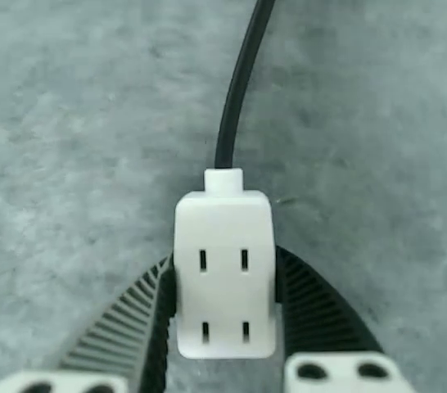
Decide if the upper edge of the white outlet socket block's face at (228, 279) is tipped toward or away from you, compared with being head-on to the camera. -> toward
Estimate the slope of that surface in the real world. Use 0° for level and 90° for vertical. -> 8 deg
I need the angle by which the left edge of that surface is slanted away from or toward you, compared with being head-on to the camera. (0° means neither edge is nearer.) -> 3 deg away
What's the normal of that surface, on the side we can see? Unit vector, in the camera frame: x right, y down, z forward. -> (-0.07, 0.07, -0.99)
